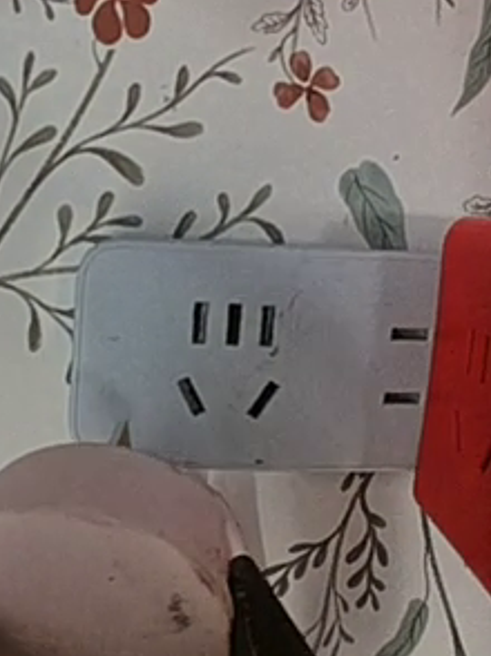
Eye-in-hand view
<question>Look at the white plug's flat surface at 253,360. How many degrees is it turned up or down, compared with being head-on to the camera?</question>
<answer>13° down</answer>
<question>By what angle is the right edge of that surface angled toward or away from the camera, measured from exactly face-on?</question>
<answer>8° away</answer>
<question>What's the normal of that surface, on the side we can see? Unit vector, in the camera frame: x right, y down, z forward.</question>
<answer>x=0.13, y=0.18, z=-0.97</answer>
